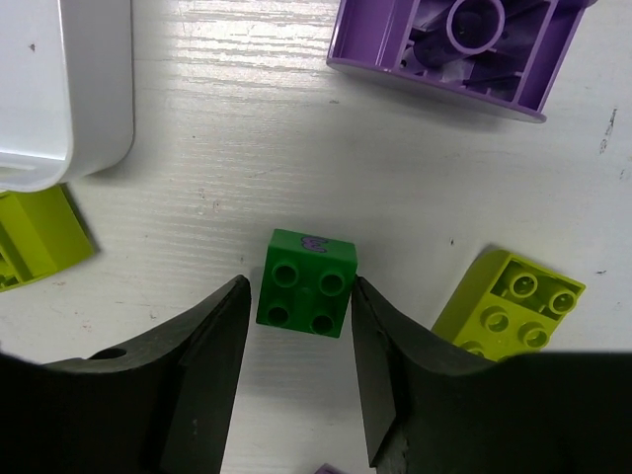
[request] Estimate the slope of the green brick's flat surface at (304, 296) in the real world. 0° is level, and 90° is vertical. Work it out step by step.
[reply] Normal (right, down, forward): x=-0.02, y=0.28, z=-0.96
Up: x=-0.02, y=0.32, z=-0.95
Result: 3 deg
